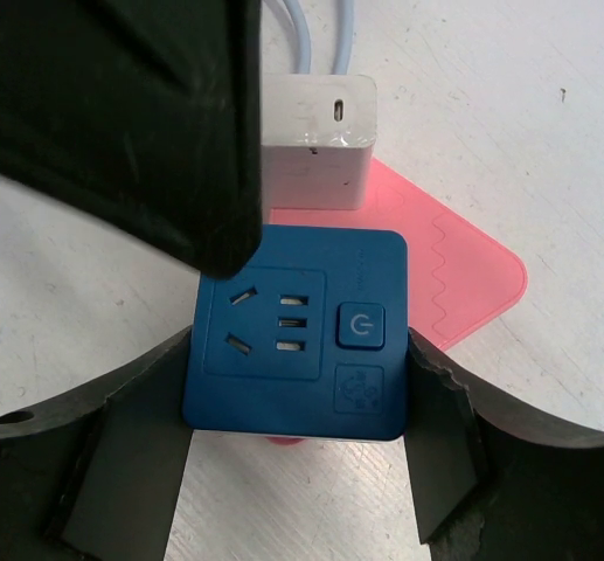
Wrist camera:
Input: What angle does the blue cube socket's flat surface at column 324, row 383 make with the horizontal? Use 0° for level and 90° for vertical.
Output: 10°.
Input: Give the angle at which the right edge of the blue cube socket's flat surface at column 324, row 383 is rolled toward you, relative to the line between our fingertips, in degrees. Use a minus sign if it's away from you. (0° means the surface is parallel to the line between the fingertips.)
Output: -1
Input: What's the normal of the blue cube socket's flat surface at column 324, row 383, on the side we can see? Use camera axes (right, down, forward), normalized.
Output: [-0.02, -0.31, -0.95]
